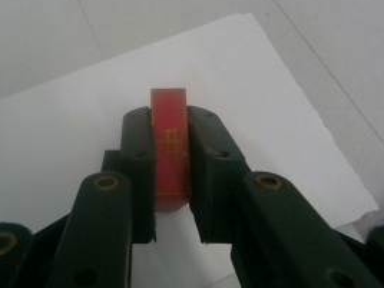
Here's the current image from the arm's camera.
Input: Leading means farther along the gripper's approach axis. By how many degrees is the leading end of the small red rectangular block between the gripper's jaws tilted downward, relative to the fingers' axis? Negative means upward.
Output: -49
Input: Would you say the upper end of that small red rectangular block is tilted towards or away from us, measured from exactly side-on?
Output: Away from us.
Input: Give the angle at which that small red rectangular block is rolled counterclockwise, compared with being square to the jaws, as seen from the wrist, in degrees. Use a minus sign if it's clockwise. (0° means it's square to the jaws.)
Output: 2
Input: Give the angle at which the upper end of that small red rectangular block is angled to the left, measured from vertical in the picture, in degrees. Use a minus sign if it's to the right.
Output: 4
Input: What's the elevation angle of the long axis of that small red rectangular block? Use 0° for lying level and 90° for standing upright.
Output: 1°.
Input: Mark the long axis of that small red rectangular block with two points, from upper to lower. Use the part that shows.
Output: column 167, row 88 and column 175, row 211
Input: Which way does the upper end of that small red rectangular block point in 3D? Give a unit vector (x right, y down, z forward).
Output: (-0.08, -0.95, 0.29)
